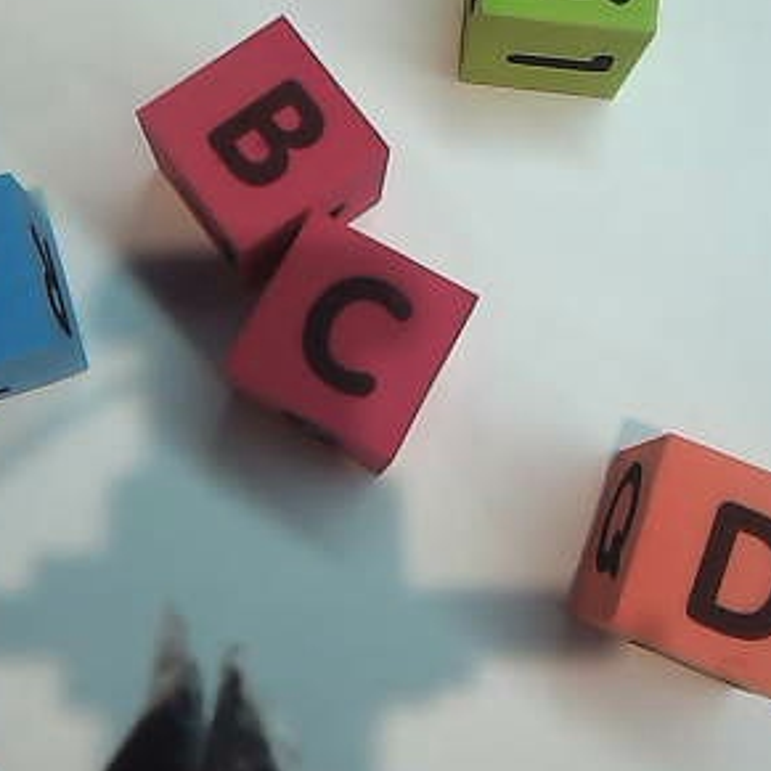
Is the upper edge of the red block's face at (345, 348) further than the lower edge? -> yes
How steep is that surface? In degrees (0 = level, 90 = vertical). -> 0°
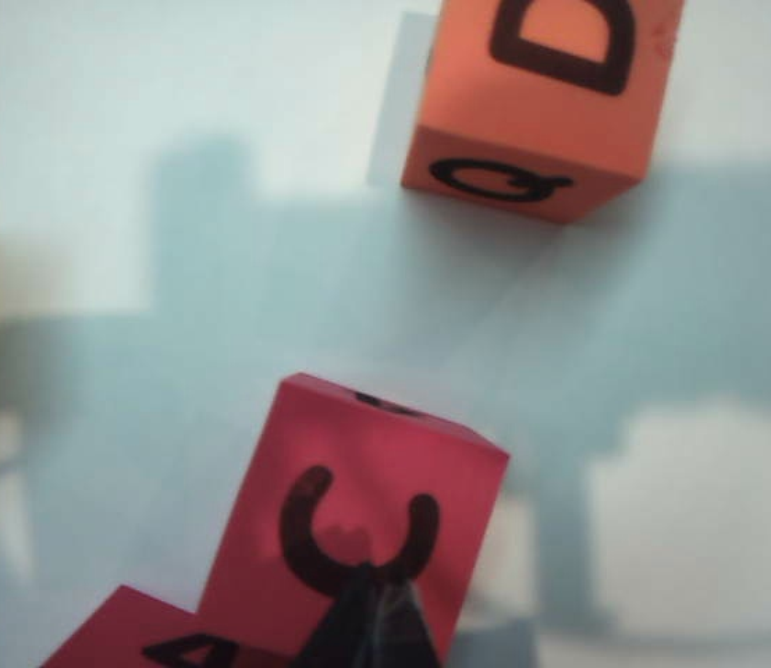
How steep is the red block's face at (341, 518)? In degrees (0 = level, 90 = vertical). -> 1°
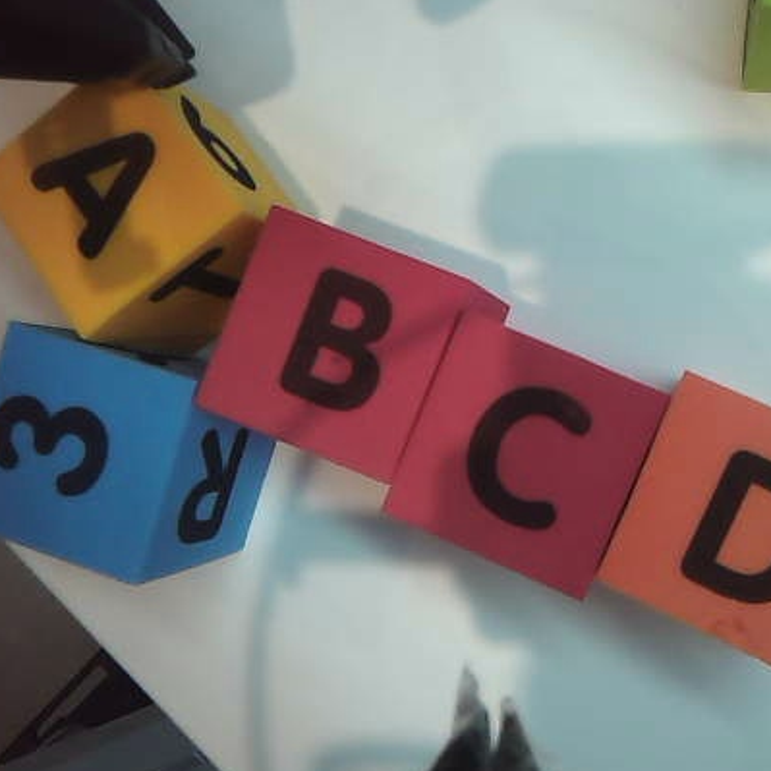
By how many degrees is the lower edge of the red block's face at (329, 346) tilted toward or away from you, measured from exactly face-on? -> toward me by 4°
